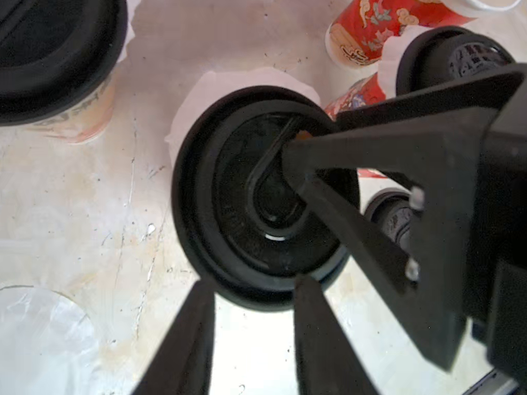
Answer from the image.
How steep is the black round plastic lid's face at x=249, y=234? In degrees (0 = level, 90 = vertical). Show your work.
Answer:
Normal (right, down, forward): [0.33, -0.03, -0.94]
Up: [0.34, -0.01, -0.94]
Result: 2 degrees
